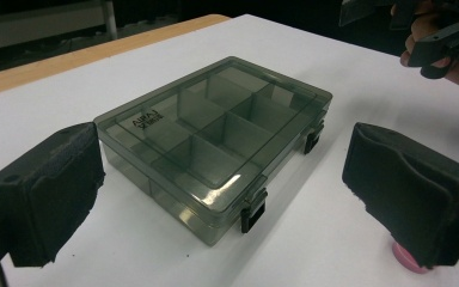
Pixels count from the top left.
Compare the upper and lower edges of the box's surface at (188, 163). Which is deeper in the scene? upper
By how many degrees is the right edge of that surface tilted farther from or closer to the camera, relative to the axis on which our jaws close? farther by 4°
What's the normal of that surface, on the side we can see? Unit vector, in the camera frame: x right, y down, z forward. (0.14, -0.78, -0.61)
